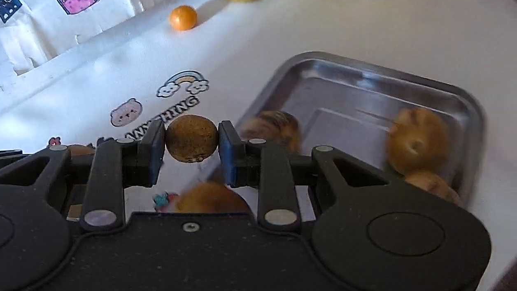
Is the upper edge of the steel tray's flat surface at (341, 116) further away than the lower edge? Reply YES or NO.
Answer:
YES
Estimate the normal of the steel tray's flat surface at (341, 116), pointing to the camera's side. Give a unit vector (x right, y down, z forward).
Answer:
[-0.21, -0.48, -0.85]
